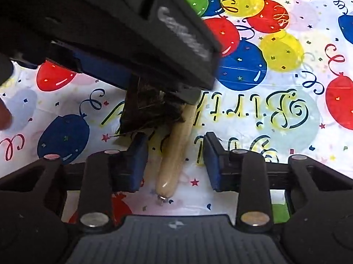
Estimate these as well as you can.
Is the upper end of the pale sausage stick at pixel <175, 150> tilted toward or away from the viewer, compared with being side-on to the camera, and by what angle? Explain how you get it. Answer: Ends: upper <190, 103>; lower <160, 197>
Axis, lower to upper (right, down, forward): (0.28, -0.86, 0.42)
Result: 22° away
